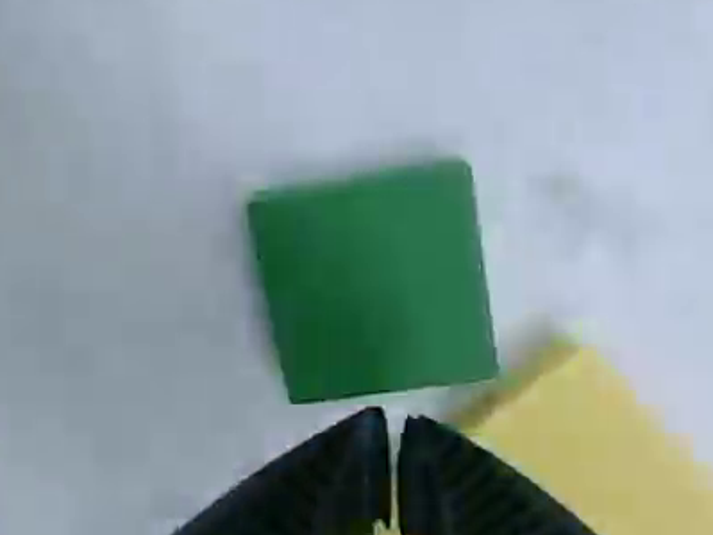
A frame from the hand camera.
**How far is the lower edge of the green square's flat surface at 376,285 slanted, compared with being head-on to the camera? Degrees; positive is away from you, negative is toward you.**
17

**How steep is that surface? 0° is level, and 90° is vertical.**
3 deg

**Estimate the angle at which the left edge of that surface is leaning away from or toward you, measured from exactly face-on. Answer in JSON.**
{"direction": "away", "degrees": 6}

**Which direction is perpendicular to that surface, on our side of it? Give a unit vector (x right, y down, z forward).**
(-0.13, 0.27, -0.95)

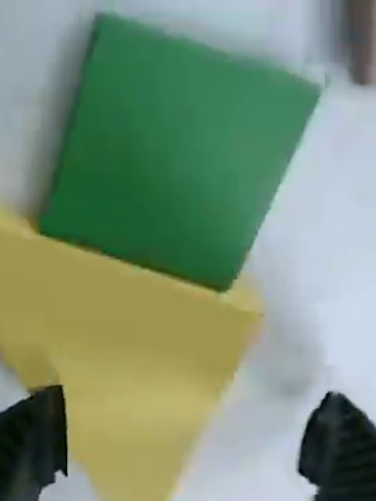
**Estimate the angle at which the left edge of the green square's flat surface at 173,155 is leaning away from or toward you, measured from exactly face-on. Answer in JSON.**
{"direction": "none", "degrees": 0}

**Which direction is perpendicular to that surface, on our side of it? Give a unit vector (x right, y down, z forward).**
(0.02, 0.36, -0.93)

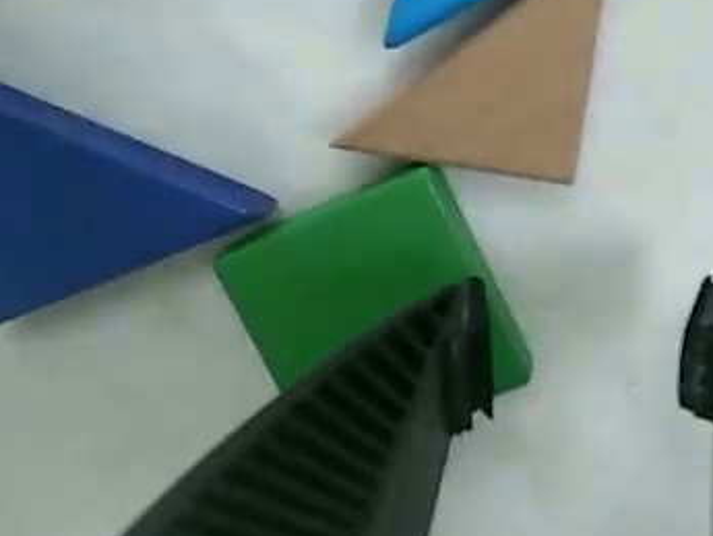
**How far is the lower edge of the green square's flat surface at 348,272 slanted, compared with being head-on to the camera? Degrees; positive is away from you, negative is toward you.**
19

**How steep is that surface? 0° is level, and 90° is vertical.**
4 deg

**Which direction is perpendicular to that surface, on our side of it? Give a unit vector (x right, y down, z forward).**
(-0.22, 0.32, -0.92)

